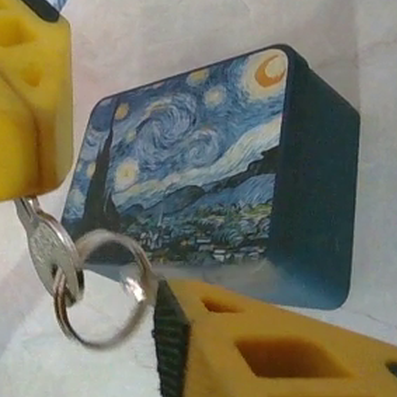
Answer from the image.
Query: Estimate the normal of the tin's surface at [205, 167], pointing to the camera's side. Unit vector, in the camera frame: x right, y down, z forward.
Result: (-0.62, -0.36, -0.70)
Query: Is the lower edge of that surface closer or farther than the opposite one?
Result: Closer.
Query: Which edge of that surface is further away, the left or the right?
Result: Left.
